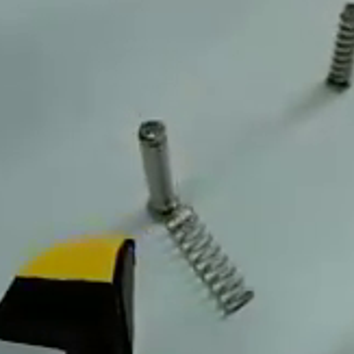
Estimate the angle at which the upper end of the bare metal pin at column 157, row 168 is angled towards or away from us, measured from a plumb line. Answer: 0 degrees
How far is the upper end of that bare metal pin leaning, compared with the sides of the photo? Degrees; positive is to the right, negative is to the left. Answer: -10
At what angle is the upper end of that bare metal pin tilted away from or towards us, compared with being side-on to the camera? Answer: towards by 53 degrees
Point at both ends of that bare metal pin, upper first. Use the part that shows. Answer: column 149, row 121 and column 166, row 216
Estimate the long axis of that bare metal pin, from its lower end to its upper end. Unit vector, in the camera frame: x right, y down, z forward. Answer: (-0.07, -0.59, -0.80)
